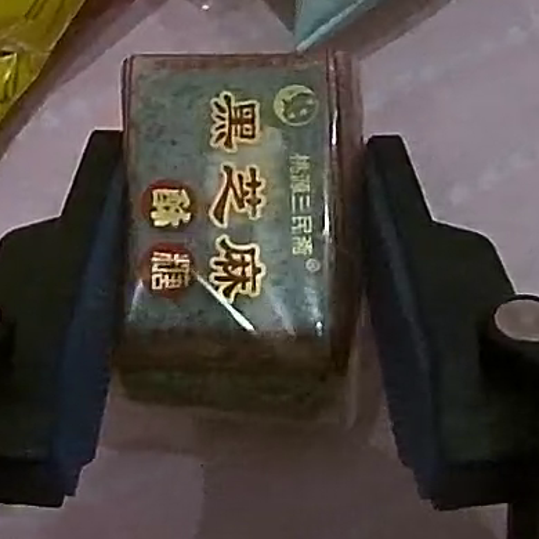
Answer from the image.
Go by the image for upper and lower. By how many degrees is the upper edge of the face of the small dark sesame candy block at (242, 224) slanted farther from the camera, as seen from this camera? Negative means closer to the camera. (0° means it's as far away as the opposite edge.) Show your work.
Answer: Normal (right, down, forward): (-0.02, -0.15, -0.99)
Result: 11
